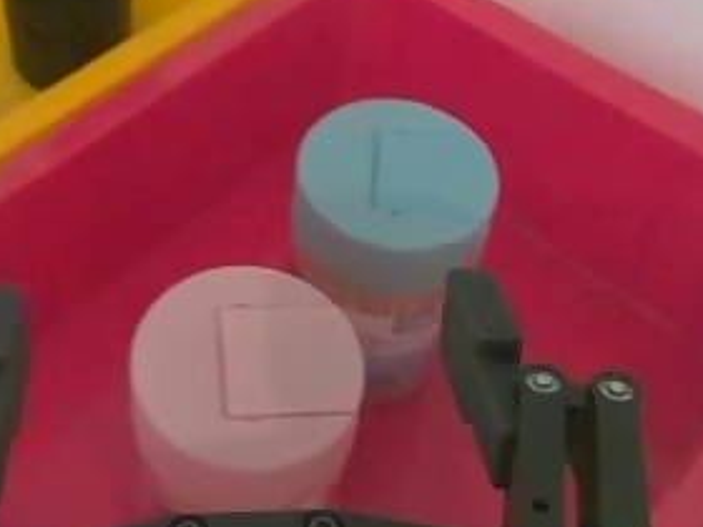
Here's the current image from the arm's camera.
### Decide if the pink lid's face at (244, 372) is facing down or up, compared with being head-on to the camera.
up

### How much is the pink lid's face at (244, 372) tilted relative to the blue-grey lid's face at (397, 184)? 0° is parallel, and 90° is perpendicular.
6 degrees

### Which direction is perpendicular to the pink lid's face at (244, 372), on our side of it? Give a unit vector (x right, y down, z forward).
x=0.18, y=-0.58, z=-0.80

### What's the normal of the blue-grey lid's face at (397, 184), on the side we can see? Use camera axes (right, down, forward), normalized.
x=0.09, y=-0.54, z=-0.84

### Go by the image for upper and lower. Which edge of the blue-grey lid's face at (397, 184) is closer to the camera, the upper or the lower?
lower

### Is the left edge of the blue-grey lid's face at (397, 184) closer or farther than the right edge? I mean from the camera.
closer

